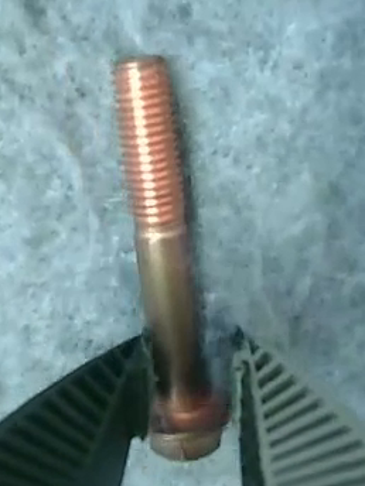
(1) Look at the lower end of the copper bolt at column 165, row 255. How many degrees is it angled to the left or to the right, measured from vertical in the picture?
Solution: 8° right
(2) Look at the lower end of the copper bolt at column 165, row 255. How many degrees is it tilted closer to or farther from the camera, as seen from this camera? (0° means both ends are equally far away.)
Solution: 23° farther
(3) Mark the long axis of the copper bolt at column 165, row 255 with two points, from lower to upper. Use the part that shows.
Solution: column 193, row 458 and column 137, row 58
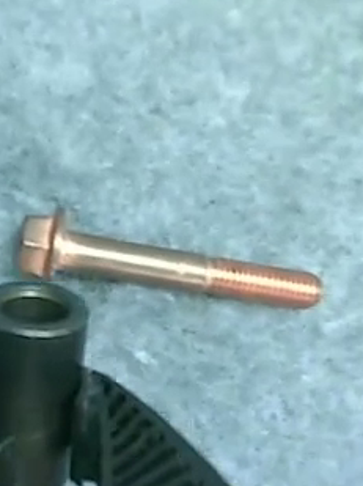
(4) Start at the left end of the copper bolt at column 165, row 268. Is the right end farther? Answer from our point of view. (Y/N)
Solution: Y
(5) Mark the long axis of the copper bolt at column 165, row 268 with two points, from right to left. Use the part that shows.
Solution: column 321, row 295 and column 20, row 243
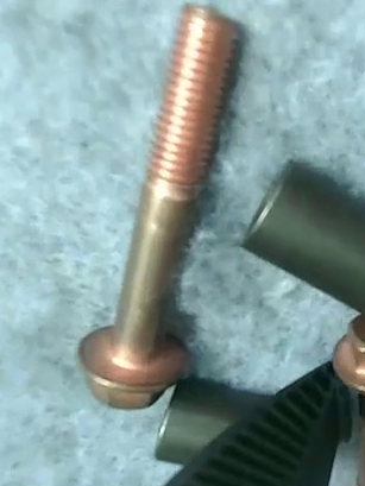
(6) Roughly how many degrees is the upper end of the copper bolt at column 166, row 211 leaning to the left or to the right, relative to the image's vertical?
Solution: 14° right
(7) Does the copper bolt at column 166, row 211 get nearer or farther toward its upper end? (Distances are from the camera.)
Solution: nearer
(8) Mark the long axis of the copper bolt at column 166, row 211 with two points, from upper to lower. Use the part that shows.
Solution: column 214, row 10 and column 118, row 407
